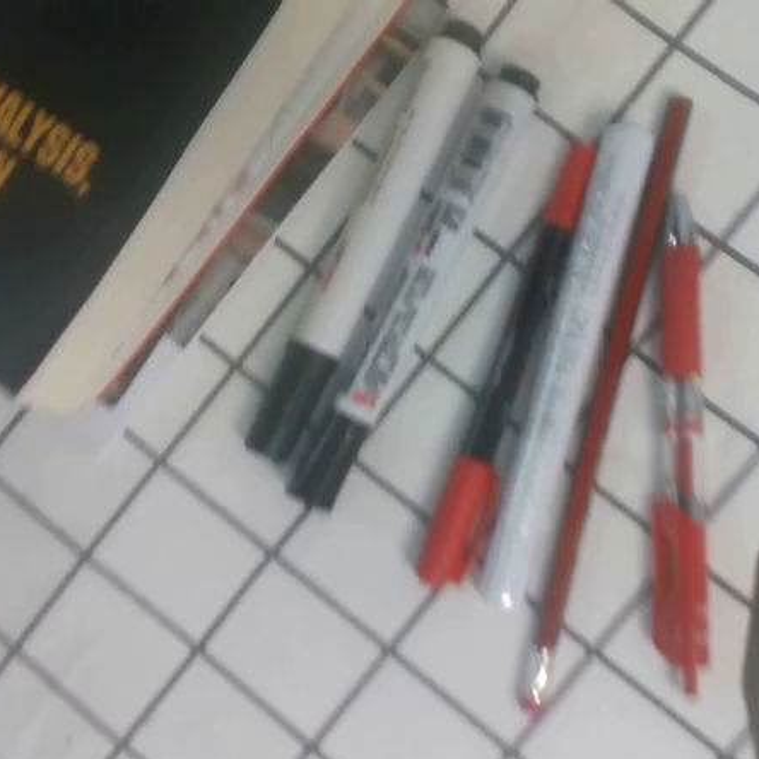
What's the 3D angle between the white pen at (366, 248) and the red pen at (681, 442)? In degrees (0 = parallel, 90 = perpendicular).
26°
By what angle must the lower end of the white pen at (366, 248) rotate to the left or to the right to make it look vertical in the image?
turn it 26° right
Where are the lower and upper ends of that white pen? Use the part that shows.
(263, 454) and (475, 28)
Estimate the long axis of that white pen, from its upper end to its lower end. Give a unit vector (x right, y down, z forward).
x=-0.45, y=0.89, z=0.02
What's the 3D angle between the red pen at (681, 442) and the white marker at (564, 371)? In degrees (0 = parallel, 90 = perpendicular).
15°
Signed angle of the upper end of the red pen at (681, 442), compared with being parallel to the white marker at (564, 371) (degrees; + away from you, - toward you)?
-1
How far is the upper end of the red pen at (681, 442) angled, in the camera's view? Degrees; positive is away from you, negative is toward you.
1
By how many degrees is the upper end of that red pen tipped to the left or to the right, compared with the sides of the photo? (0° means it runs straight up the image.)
0°
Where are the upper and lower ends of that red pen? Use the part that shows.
(684, 193) and (680, 693)
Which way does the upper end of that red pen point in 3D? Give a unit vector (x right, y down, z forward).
x=0.02, y=-1.00, z=0.07
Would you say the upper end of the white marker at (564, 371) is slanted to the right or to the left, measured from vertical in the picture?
right
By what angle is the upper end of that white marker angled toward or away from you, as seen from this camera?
3° away
